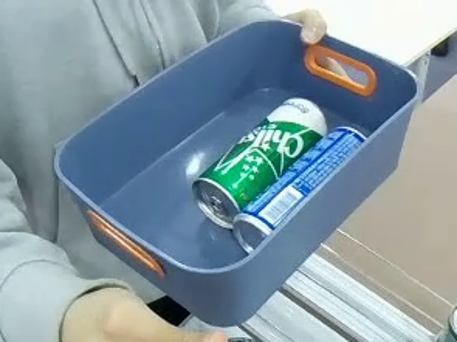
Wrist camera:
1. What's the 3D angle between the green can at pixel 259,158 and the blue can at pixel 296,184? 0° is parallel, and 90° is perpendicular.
2°
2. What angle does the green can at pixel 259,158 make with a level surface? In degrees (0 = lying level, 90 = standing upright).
0°
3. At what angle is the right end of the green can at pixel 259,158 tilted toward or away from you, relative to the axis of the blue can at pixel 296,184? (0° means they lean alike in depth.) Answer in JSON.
{"direction": "away", "degrees": 1}
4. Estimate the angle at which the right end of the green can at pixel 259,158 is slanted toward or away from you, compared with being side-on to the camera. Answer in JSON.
{"direction": "away", "degrees": 32}
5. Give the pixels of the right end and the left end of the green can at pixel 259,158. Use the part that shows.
317,106 and 203,212
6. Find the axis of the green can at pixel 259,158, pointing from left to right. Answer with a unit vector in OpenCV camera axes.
[0.63, -0.61, 0.48]
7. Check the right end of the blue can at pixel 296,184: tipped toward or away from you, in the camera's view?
Away
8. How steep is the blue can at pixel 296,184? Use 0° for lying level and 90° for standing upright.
0°
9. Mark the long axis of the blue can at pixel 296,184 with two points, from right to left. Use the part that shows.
357,128 and 236,241
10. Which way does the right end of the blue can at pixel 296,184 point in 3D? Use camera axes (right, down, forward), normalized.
[0.66, -0.59, 0.47]
